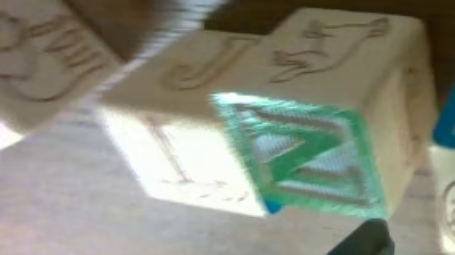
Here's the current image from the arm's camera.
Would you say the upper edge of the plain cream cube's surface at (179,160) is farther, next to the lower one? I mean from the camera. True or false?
False
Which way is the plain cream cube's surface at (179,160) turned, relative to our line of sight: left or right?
Left
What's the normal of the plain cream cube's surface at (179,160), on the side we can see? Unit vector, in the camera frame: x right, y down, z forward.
(-0.55, 0.65, -0.53)
